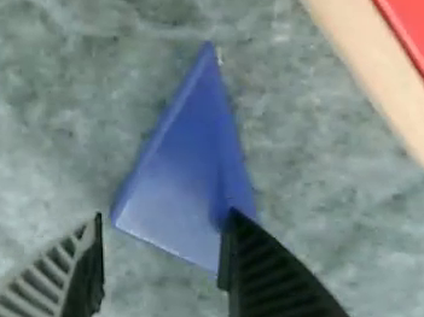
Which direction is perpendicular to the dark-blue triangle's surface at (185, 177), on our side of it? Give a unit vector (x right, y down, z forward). x=0.17, y=0.36, z=-0.92
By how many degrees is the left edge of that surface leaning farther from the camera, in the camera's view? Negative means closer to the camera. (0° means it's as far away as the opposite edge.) -8
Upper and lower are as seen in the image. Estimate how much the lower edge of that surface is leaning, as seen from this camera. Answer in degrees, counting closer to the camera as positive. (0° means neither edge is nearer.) -23
